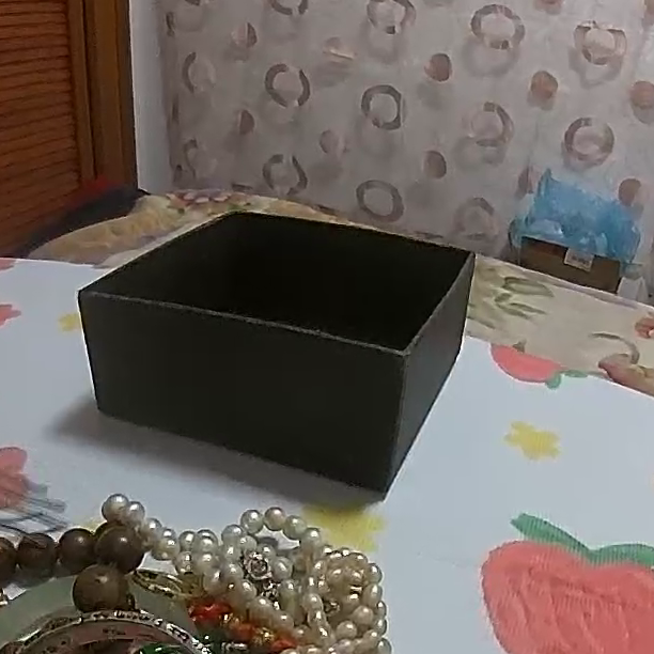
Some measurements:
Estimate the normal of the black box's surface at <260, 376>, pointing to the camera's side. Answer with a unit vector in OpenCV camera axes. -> (-0.36, 0.38, -0.85)
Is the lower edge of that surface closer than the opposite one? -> no
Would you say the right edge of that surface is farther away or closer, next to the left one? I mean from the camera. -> closer
